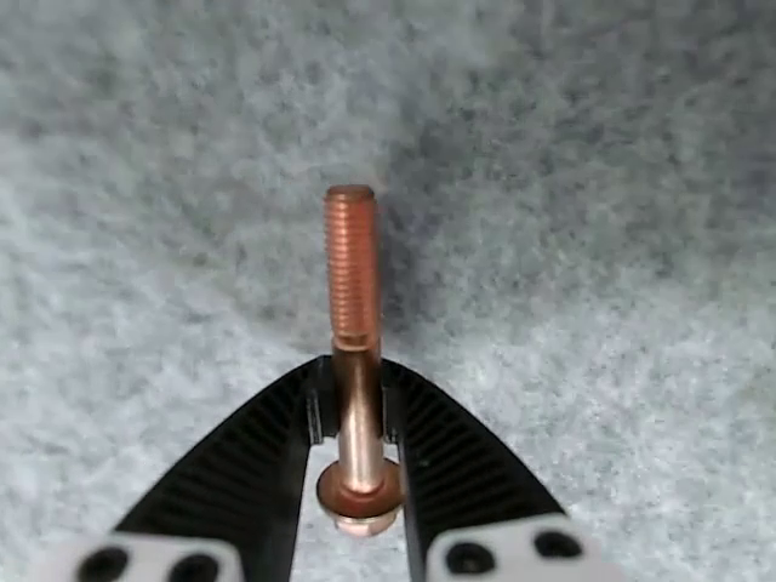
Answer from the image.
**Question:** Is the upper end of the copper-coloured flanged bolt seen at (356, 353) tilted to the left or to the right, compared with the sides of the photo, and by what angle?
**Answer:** Left by 2°

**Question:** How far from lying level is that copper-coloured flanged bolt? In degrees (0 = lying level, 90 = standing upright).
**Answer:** 3°

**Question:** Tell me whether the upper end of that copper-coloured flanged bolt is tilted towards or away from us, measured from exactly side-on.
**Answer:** Towards

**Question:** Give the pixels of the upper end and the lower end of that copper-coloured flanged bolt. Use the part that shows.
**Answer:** (351, 185) and (361, 535)

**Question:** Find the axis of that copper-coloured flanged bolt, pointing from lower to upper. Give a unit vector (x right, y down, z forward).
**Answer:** (-0.01, -0.93, -0.36)

